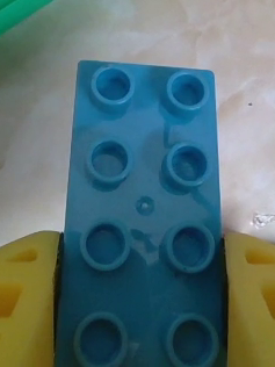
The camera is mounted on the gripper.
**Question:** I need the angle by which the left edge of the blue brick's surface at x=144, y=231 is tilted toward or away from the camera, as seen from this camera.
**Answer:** toward by 6 degrees

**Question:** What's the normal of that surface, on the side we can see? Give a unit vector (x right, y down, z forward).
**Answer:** x=0.08, y=-0.22, z=-0.97

